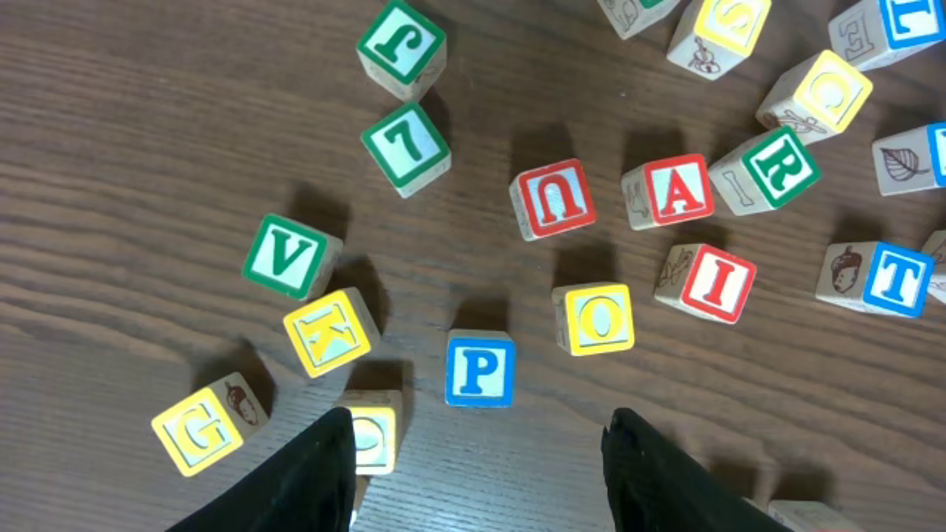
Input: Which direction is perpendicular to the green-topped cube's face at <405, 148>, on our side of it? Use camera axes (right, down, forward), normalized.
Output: (0.03, 0.01, -1.00)
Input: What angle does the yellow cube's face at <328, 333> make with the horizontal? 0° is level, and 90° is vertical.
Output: 1 degree.
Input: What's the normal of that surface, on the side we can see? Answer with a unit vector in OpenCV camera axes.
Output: (0.05, 0.01, -1.00)
